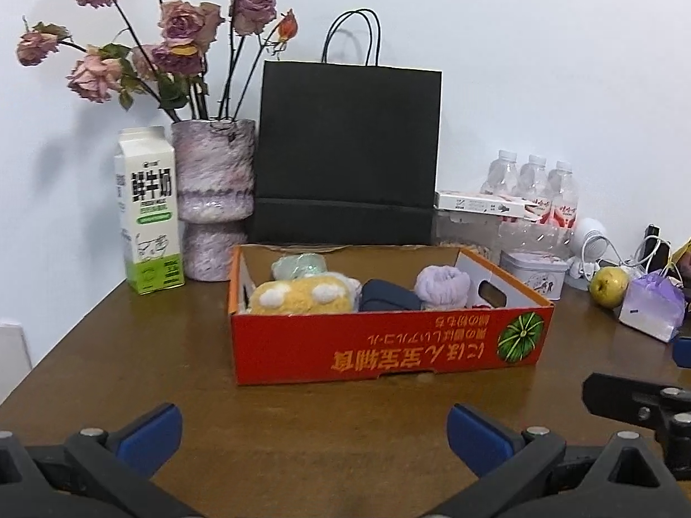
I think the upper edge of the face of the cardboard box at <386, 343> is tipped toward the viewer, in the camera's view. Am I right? yes
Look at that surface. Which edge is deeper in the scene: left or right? right
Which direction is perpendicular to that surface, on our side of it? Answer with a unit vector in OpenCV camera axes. [0.21, 0.34, -0.92]
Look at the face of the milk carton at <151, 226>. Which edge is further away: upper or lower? lower
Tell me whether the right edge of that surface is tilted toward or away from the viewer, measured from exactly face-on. away
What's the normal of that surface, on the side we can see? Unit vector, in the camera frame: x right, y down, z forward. [0.66, 0.24, -0.71]
